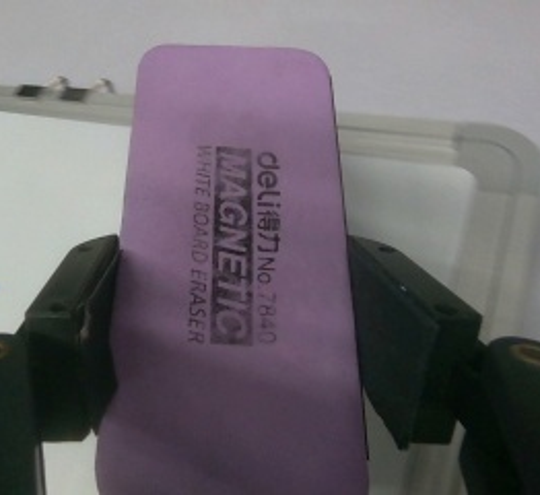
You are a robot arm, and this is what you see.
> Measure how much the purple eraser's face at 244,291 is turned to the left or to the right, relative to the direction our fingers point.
6° left
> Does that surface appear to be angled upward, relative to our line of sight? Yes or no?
yes
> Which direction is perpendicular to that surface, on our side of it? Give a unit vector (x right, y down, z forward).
(0.10, -0.32, -0.94)
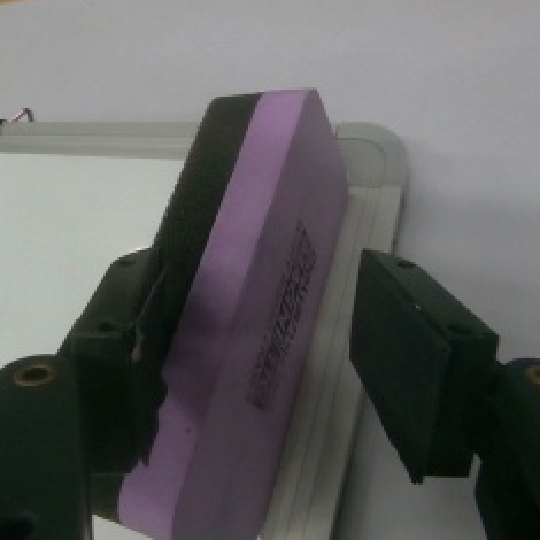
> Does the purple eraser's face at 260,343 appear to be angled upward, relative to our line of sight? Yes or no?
no
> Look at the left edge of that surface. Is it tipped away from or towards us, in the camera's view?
towards
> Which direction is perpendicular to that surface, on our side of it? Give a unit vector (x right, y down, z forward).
(0.90, 0.10, -0.42)
